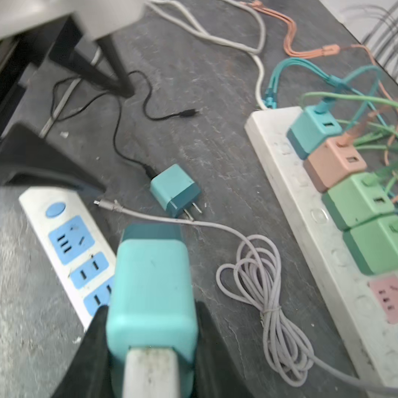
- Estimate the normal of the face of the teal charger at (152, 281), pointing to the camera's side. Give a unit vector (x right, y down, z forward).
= [0.11, -0.83, -0.54]
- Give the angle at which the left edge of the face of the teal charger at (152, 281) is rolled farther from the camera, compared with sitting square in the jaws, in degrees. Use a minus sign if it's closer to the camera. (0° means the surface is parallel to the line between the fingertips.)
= 0
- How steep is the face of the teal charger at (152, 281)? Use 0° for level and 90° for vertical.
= 32 deg
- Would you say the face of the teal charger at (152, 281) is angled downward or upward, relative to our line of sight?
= up
